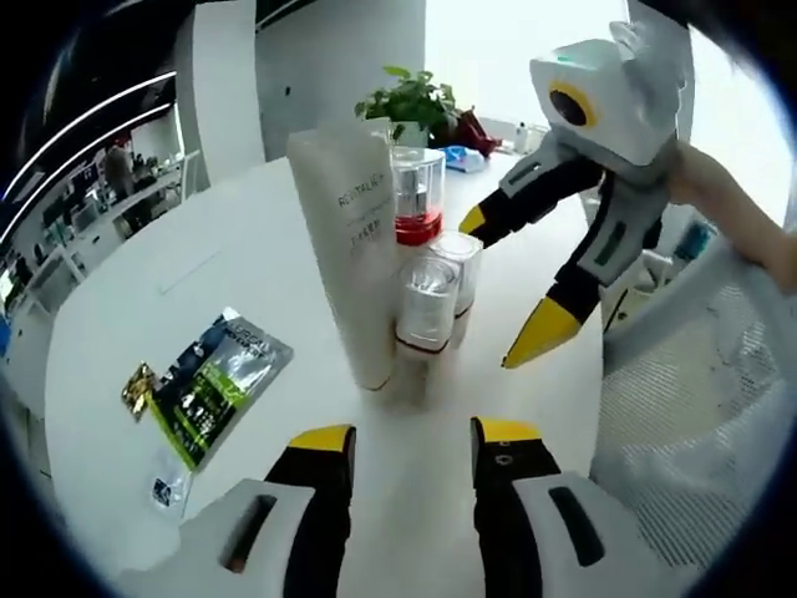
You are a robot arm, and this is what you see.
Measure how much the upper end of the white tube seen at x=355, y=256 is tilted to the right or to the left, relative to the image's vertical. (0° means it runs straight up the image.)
8° left.
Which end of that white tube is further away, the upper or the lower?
Lower.
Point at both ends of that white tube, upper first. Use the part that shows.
x=340, y=123 and x=377, y=389
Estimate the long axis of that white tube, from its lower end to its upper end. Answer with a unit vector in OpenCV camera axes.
(-0.04, -0.78, -0.63)
